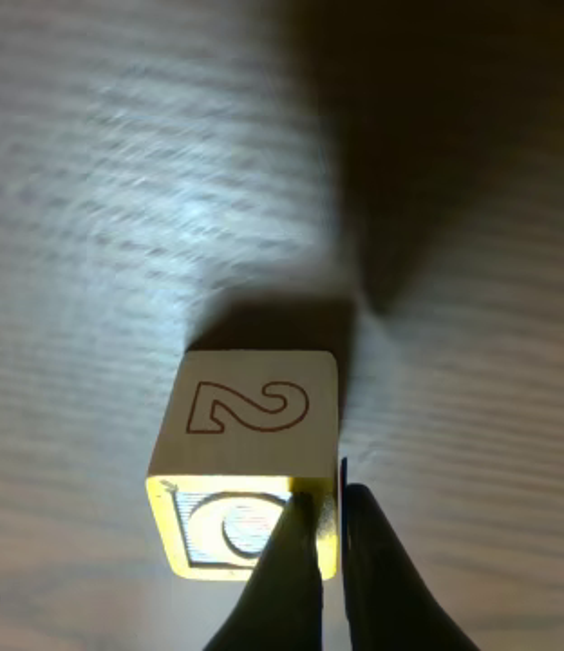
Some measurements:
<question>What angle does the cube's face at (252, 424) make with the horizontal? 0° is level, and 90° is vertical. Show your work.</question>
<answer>Normal (right, down, forward): (-0.09, -0.70, -0.71)
Up: (-0.08, 0.60, -0.80)
Result: 81 degrees</answer>
